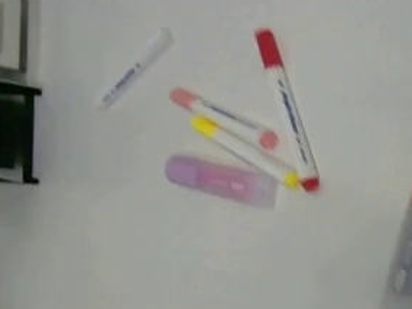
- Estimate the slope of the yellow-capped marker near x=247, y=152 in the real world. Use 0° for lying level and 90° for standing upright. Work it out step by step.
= Ends: right x=300, y=182; left x=192, y=120
Axis, left to right (right, down, forward): (0.61, 0.36, -0.71)
Up: (-0.75, -0.09, -0.65)
Result: 1 degree
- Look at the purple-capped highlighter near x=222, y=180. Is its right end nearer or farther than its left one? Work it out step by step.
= Ends: right x=276, y=194; left x=166, y=165
Axis, left to right (right, down, forward): (0.69, 0.15, -0.71)
Result: nearer
